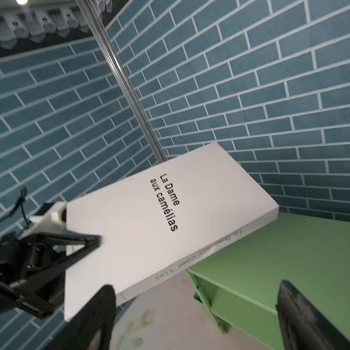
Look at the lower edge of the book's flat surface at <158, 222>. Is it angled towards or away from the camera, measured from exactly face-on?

Towards.

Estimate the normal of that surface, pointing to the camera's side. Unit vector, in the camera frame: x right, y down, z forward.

(-0.15, -0.73, -0.67)

